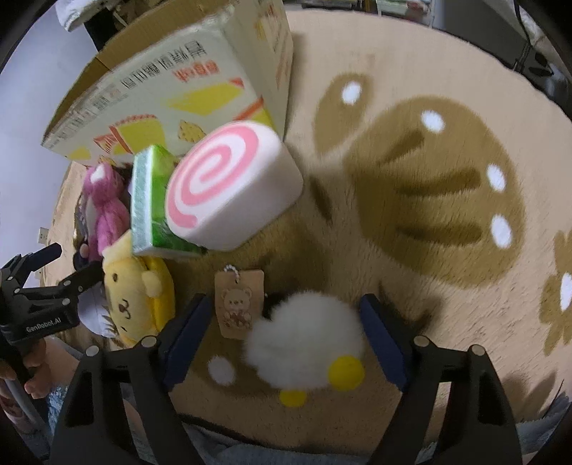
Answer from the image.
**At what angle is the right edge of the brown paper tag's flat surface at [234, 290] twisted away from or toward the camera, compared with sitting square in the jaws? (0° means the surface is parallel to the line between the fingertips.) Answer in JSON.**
{"direction": "toward", "degrees": 18}

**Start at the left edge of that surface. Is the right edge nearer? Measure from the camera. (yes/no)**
yes

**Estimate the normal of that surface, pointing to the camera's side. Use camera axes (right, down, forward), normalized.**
(-0.30, -0.19, -0.93)

